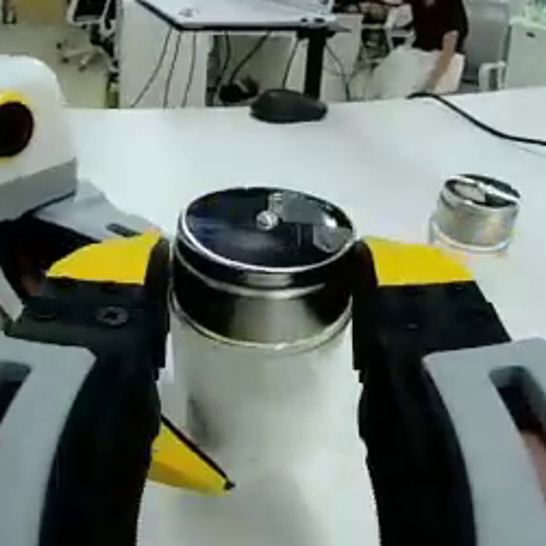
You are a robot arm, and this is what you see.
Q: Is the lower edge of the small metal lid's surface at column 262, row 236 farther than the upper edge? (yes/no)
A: No.
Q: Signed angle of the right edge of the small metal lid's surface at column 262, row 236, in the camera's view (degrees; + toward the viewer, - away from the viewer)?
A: -7
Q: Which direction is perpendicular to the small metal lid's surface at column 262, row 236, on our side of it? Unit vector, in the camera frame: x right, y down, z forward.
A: x=0.08, y=-0.78, z=-0.63
